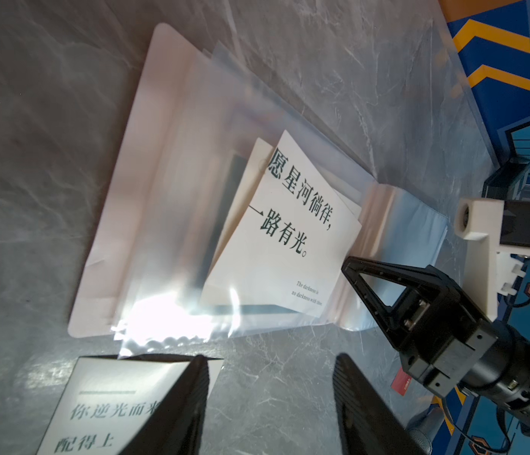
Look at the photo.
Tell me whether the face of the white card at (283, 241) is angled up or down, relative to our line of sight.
down

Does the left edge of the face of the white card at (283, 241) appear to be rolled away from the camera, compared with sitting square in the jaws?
no

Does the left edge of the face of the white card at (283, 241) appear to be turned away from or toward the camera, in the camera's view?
toward the camera

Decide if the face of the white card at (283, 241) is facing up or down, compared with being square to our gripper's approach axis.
up

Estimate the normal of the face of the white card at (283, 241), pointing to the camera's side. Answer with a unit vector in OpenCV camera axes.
(0.58, 0.22, -0.78)

